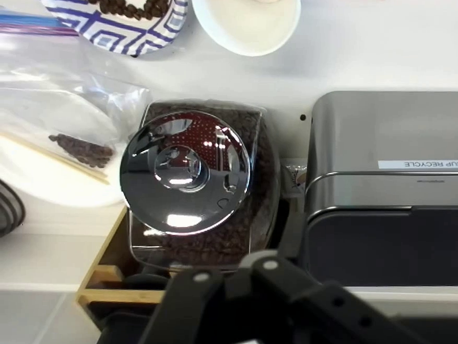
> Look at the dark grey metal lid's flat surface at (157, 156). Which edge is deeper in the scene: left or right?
left
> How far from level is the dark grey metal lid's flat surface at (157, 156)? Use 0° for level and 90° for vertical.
50 degrees
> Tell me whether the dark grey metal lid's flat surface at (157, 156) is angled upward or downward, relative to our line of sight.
up
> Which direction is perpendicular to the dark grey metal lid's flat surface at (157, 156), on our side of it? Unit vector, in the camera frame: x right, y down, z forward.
x=-0.09, y=-0.17, z=-0.98
